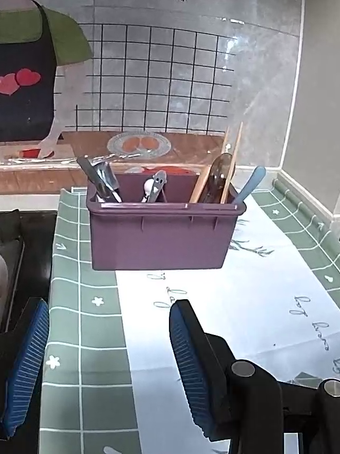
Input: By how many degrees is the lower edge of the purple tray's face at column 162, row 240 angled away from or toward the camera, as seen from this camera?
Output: Away by 42°.
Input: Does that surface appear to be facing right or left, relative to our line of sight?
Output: Right.
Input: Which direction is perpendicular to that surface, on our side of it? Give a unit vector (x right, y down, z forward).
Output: x=0.17, y=0.62, z=-0.76
